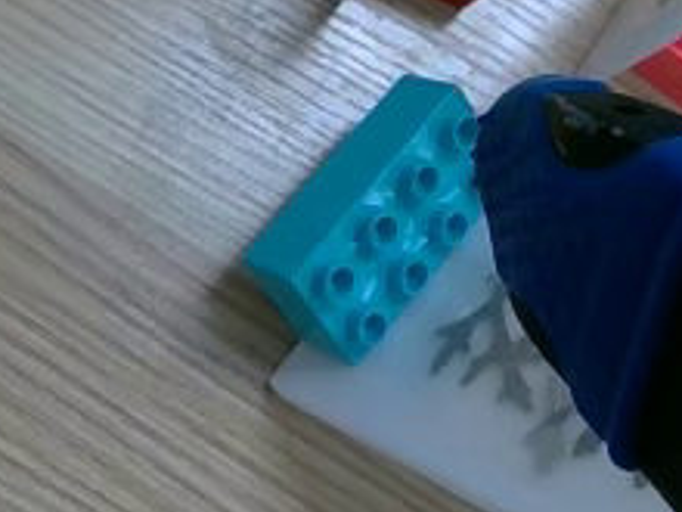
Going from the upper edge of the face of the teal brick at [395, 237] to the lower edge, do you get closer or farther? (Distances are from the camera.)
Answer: farther
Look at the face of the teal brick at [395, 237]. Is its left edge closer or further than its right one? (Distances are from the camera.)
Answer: closer
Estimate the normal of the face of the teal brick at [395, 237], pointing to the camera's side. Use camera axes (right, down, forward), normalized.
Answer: [0.53, 0.13, -0.84]
